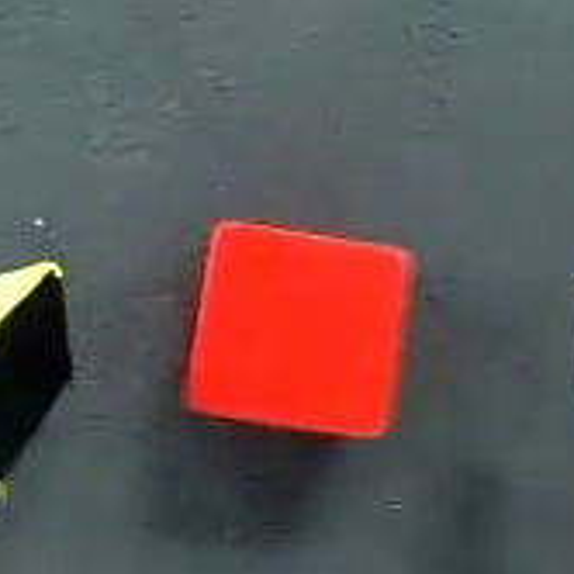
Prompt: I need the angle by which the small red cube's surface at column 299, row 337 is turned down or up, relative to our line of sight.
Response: 4° down

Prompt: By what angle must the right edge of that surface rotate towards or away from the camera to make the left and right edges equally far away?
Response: Turn it 5° towards the camera

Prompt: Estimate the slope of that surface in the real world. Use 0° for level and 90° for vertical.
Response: 1°

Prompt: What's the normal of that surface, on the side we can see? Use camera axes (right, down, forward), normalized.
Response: x=0.06, y=0.00, z=-1.00

